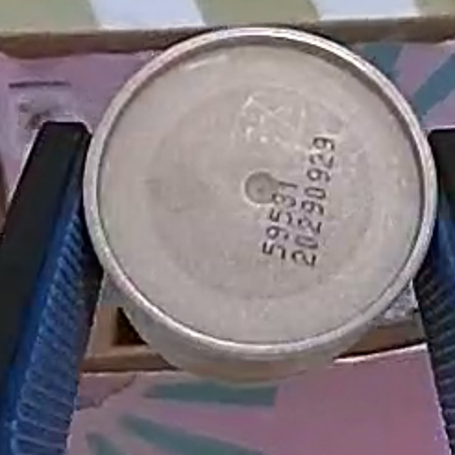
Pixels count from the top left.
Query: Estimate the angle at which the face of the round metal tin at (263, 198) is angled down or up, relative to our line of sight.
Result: 11° up
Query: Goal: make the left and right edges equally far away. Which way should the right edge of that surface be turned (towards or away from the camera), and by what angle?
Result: Turn it 2° towards the camera
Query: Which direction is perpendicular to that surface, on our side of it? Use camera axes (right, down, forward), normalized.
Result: [0.00, -0.16, -0.99]
